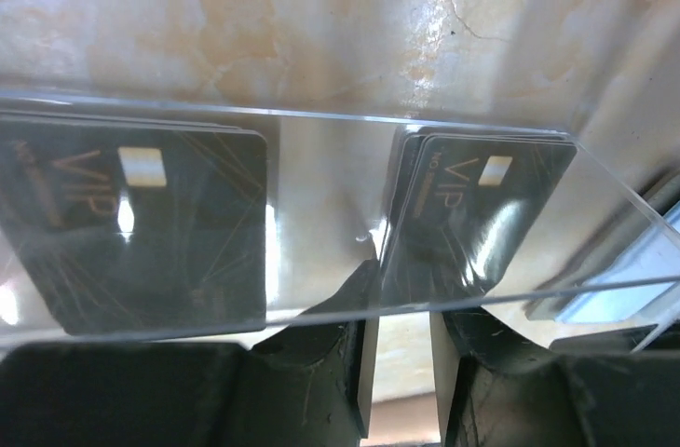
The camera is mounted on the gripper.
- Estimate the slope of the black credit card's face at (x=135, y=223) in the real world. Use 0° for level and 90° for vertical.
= 6 degrees.
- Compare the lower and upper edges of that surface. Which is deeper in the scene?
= The lower edge.
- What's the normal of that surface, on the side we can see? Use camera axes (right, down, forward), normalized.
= (0.16, 0.61, -0.78)
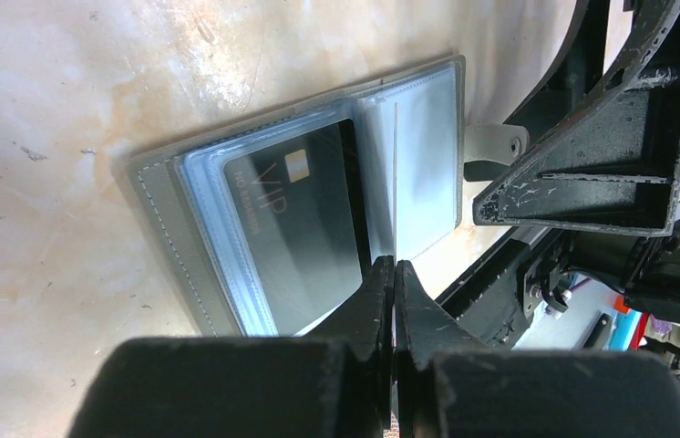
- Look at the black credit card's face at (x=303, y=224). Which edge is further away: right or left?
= The right edge.
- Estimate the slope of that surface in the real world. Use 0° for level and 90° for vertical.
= 1 degree.
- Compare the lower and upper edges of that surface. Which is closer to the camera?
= The upper edge.
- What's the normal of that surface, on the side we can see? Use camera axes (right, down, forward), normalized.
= (0.62, 0.31, -0.72)
